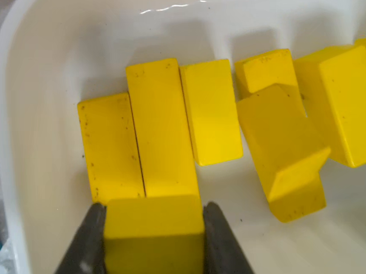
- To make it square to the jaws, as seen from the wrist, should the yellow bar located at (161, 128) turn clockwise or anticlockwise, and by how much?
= turn it 10 deg clockwise
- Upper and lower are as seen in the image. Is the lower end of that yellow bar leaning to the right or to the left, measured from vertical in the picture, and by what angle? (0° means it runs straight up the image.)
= 9 deg right
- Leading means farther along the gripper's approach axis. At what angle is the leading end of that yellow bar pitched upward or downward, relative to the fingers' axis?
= 63 deg up
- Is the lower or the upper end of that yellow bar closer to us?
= upper
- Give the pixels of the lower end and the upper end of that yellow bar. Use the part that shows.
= (172, 202) and (150, 61)
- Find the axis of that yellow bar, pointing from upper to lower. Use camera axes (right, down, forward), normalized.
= [0.15, 0.95, 0.27]
